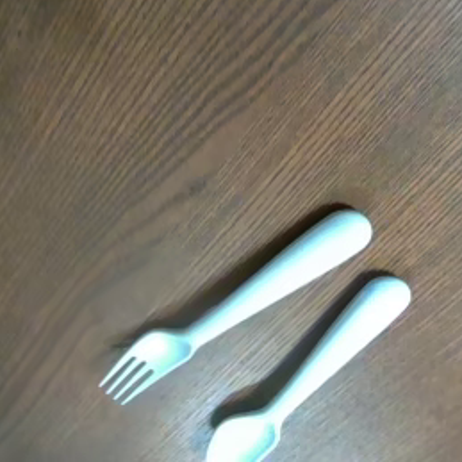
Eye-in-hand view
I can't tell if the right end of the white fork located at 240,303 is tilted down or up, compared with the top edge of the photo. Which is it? Up
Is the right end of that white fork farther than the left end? No
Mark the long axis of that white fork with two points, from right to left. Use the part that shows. 367,219 and 104,392
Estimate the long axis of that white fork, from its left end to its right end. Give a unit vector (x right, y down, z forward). (0.72, -0.52, -0.47)
